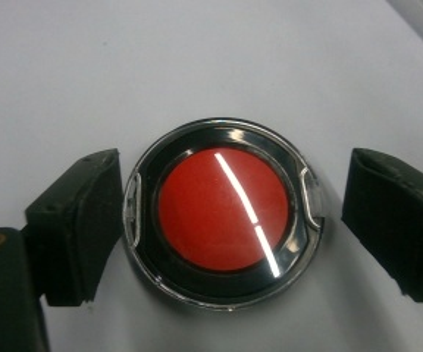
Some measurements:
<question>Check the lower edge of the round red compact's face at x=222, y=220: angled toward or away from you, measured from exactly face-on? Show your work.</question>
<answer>Normal (right, down, forward): (0.02, -0.35, -0.94)
Result: Toward me.</answer>
